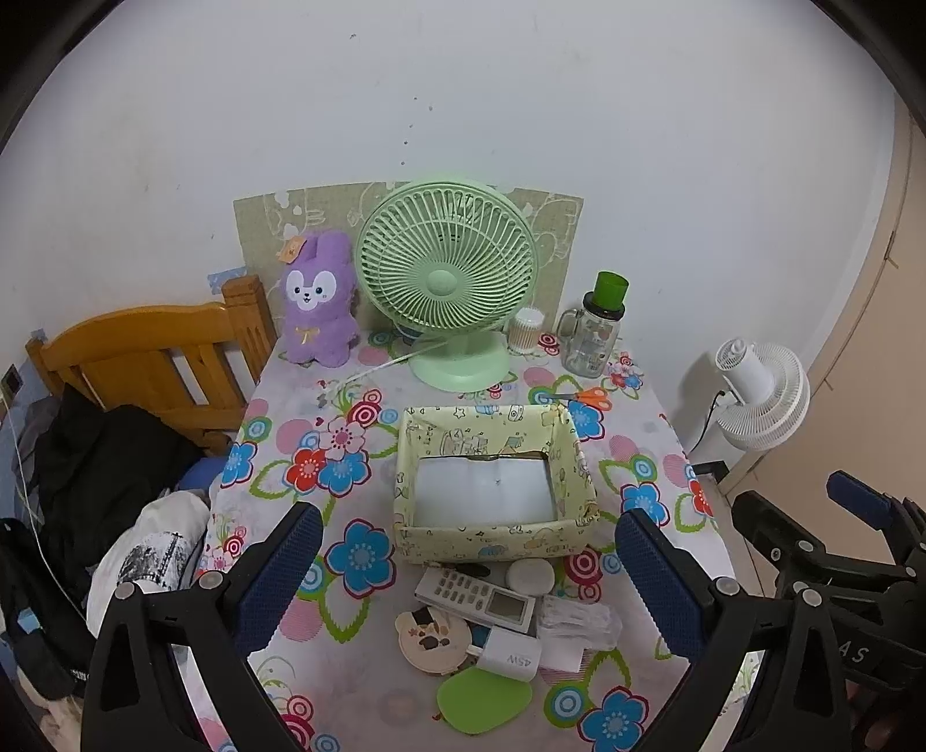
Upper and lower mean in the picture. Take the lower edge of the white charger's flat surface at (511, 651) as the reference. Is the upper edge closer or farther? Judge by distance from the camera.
farther
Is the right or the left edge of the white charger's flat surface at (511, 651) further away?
the right edge
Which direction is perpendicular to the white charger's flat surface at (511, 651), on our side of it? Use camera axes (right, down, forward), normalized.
x=0.14, y=-0.88, z=-0.44
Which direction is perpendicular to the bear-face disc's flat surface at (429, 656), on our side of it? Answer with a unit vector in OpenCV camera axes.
x=0.06, y=-0.76, z=-0.65
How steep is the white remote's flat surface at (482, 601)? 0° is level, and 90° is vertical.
17 degrees
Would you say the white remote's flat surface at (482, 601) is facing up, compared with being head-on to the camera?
yes
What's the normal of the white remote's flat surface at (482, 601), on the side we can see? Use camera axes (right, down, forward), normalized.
x=0.19, y=-0.88, z=-0.43
